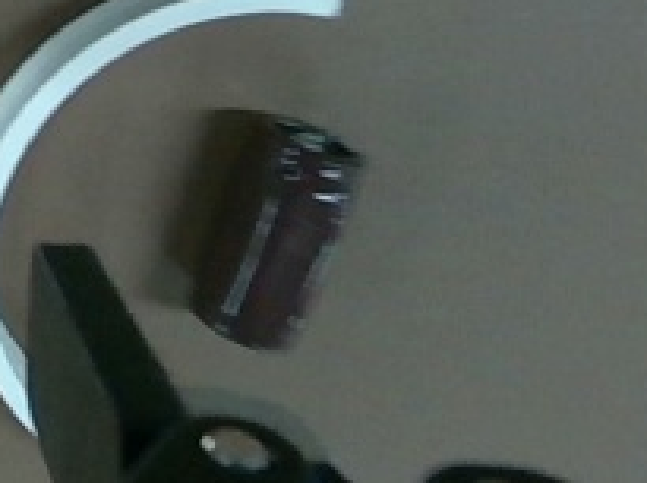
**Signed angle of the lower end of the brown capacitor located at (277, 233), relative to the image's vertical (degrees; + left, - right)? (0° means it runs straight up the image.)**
20

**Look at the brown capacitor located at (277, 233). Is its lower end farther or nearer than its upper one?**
Farther

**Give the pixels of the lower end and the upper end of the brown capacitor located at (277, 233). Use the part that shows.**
(238, 342) and (315, 126)

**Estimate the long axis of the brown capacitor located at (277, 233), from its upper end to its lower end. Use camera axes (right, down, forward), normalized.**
(-0.35, 0.89, 0.28)

